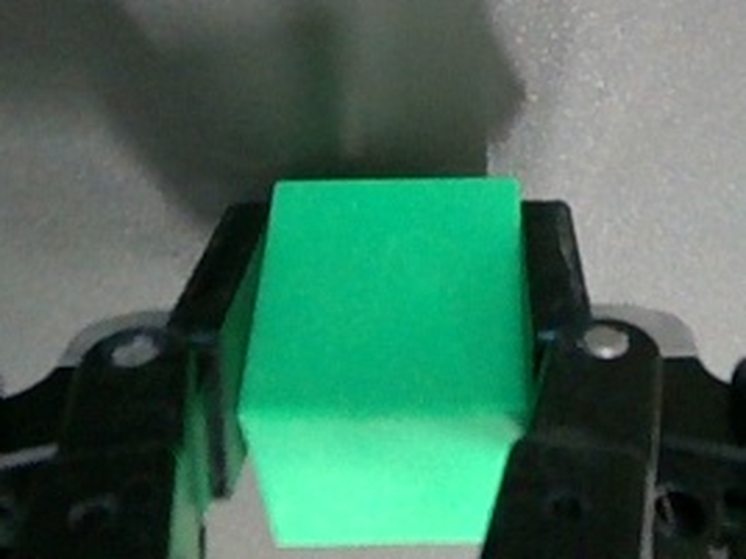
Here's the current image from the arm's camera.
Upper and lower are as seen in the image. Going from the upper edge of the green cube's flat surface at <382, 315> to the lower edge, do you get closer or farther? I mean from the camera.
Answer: Closer
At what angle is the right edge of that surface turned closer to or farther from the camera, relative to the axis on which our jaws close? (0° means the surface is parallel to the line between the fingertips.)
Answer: Farther by 2°
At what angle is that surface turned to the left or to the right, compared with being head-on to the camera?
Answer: Left by 3°
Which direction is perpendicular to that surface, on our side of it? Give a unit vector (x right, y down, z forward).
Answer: (-0.05, -0.56, -0.83)
